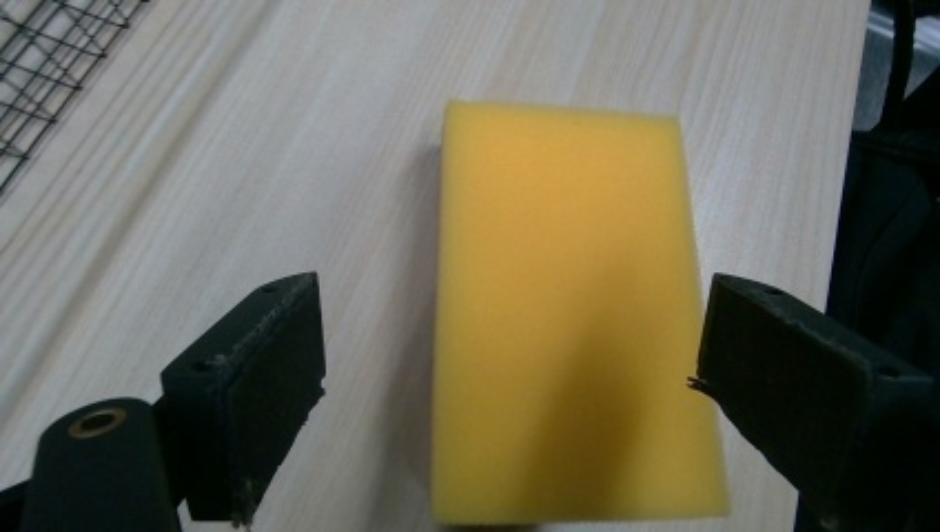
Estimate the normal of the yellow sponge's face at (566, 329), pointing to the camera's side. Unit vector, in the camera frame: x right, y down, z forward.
(0.09, -0.27, -0.96)

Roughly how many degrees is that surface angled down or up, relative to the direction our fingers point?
33 degrees up

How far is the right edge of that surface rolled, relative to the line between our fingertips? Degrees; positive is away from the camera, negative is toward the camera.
5

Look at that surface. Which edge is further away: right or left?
The right edge

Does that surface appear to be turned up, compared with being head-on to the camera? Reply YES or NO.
YES

